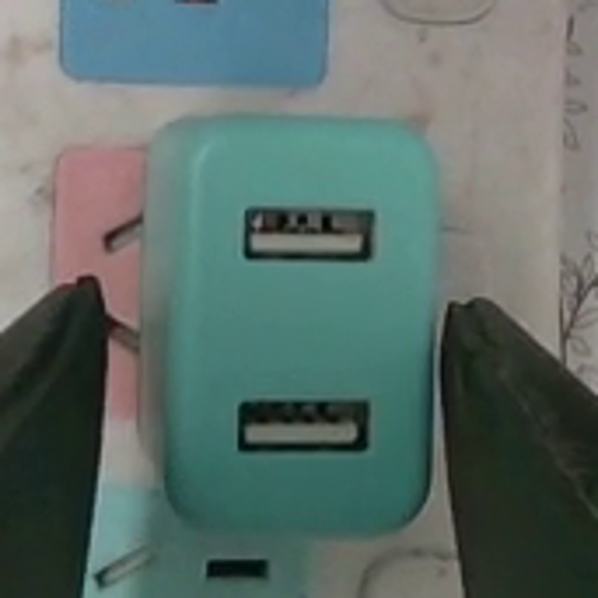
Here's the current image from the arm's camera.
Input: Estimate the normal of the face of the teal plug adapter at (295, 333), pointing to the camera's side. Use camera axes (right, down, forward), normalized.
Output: x=0.17, y=0.09, z=-0.98
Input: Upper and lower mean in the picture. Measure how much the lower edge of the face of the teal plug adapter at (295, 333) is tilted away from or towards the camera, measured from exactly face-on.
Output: away by 7°
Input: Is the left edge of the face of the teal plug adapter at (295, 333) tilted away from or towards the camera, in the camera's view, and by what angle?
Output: towards by 10°
